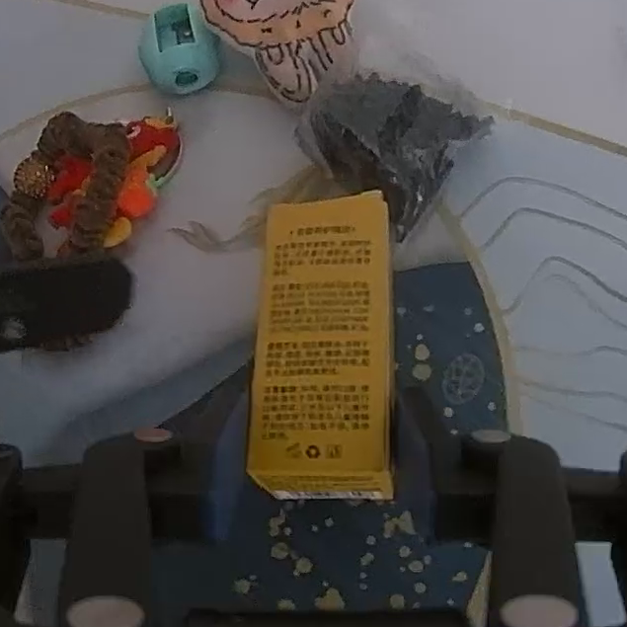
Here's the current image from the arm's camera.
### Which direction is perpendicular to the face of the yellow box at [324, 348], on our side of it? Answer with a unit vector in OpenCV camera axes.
[-0.18, -0.45, -0.87]

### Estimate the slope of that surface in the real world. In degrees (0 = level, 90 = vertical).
4 deg.

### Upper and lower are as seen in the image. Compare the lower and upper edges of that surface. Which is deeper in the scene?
The upper edge.

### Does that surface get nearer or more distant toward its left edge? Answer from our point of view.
More distant.

